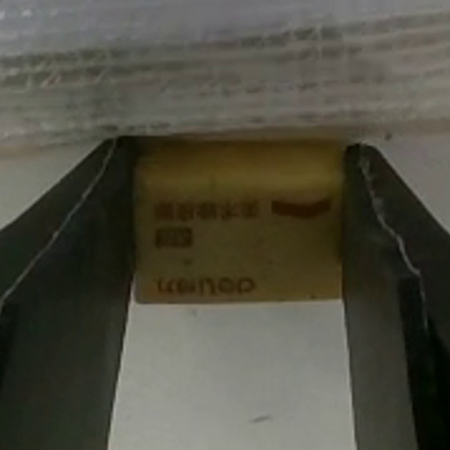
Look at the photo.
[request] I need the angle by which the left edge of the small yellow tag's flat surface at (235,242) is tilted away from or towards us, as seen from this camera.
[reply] 0°.
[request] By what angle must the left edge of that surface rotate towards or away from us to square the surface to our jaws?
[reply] Turn it 2° away from us.
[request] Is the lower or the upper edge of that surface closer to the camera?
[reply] The upper edge.
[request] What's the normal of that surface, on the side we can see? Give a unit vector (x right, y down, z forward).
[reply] (-0.01, 0.52, -0.85)
